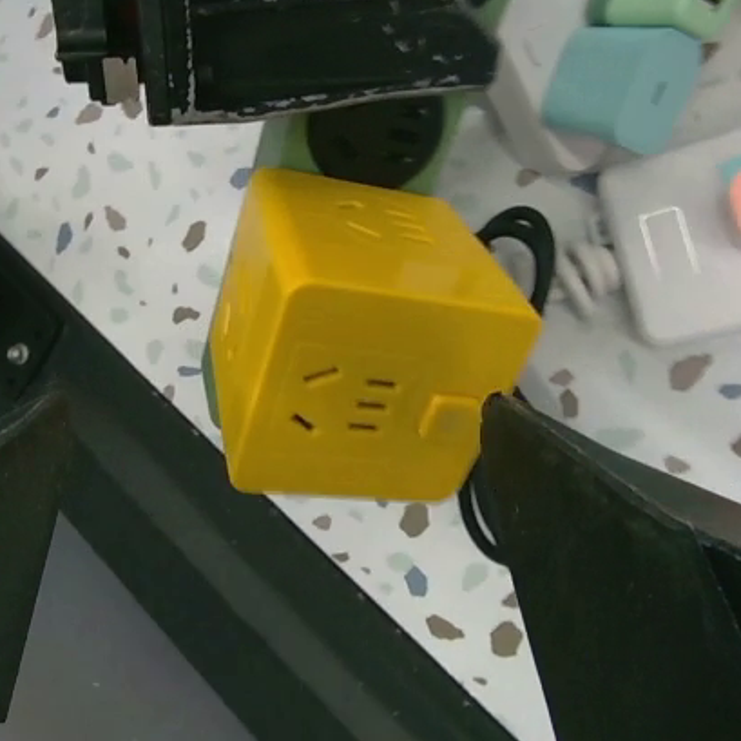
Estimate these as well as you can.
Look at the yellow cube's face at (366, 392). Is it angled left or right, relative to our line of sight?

Right.

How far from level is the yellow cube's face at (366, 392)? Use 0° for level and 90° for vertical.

49°.

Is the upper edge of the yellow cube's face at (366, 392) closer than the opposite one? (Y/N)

Y

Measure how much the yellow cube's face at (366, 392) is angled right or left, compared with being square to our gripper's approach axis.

9° right.

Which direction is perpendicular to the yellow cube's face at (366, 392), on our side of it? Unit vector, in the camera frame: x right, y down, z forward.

[0.25, 0.63, -0.74]

